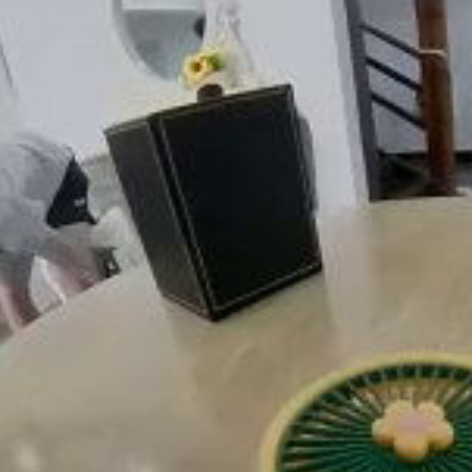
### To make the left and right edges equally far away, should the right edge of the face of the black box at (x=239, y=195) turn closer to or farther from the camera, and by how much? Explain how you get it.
Normal (right, down, forward): (0.47, 0.13, -0.87)
Result: turn it closer to the camera by 29 degrees

